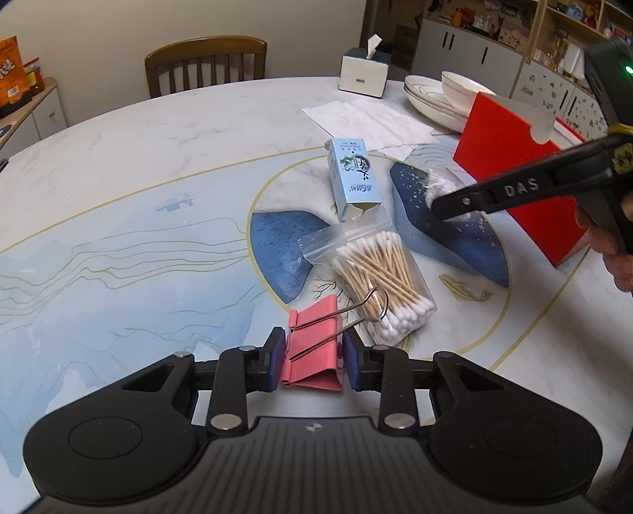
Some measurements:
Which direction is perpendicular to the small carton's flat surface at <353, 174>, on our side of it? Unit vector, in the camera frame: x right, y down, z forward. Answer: [0.03, -0.37, -0.93]
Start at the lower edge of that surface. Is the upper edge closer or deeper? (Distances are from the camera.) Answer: Deeper.
